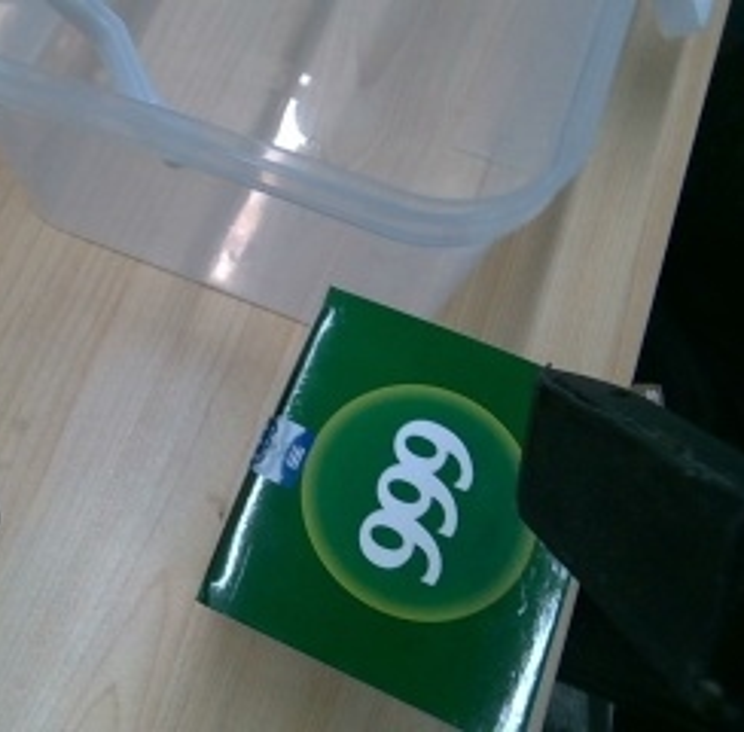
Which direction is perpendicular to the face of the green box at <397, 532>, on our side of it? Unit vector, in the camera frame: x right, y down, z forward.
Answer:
(0.18, -0.30, -0.94)
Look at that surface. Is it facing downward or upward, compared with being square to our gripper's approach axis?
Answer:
upward
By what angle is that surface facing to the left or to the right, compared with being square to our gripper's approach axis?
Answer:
to the left by 5 degrees
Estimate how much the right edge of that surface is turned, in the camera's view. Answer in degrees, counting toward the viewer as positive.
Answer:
-13
